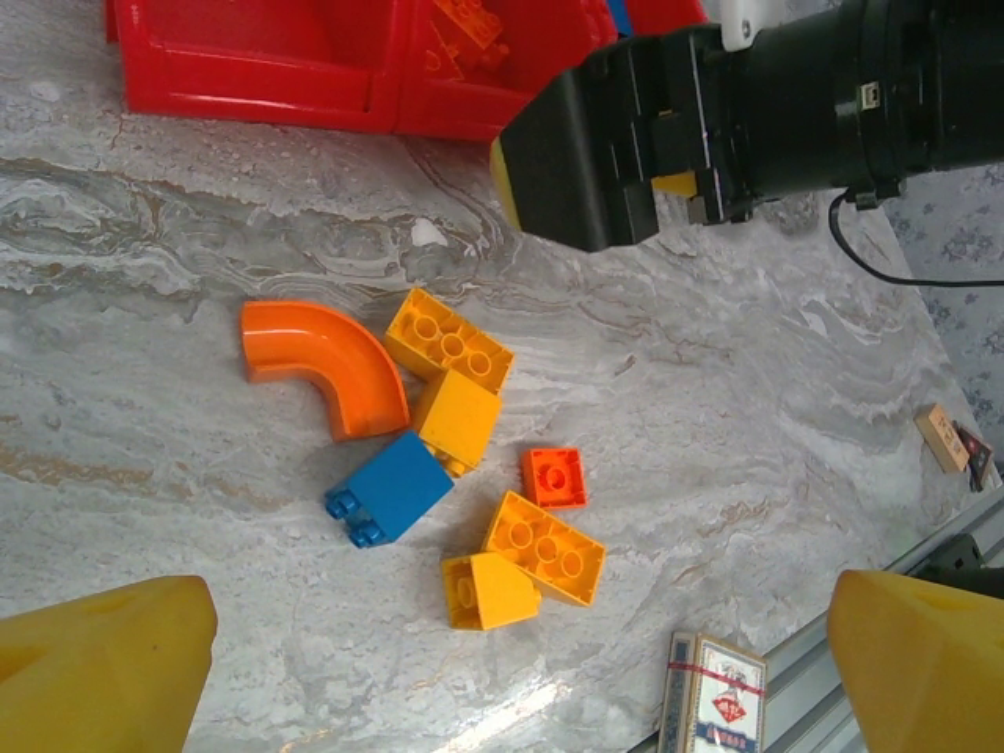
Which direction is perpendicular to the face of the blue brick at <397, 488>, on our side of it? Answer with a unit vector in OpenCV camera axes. [0.49, -0.29, -0.82]
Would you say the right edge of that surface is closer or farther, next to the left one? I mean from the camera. Farther
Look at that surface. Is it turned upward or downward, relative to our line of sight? Upward
